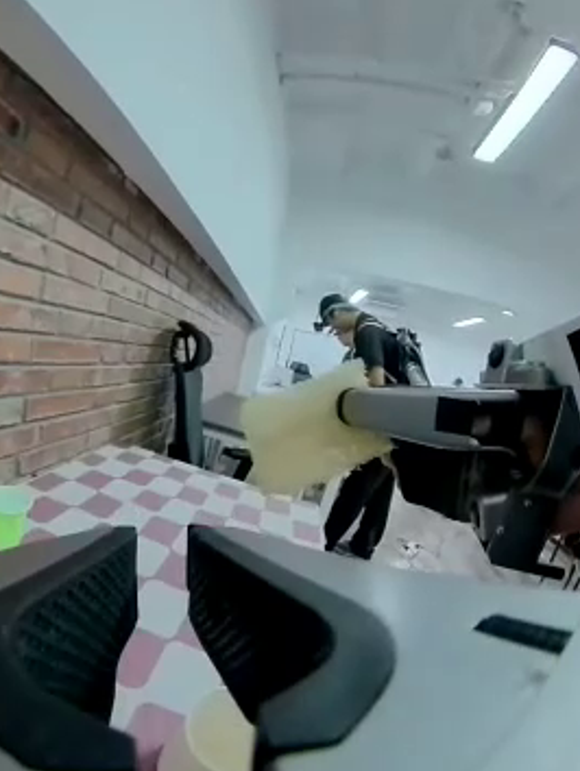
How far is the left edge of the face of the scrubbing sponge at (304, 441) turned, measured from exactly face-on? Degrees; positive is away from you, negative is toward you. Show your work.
Normal (right, down, forward): (0.02, -0.22, -0.98)
Result: -4
